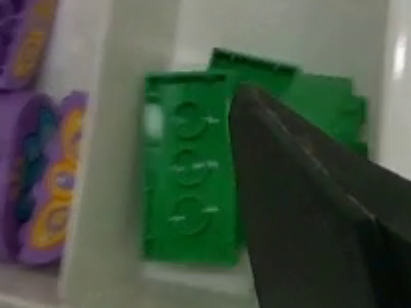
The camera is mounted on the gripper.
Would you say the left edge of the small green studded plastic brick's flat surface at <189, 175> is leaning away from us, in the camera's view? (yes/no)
yes
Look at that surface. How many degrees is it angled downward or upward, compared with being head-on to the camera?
upward by 6°
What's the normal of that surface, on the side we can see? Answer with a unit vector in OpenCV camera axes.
(-0.35, -0.12, -0.93)
